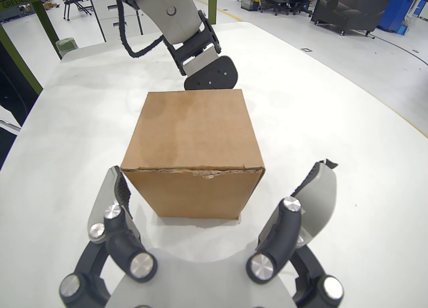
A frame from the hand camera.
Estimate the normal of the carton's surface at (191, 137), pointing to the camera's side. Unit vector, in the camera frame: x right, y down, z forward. (0.00, -0.61, -0.79)
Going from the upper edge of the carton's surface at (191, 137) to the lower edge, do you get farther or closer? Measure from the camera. closer
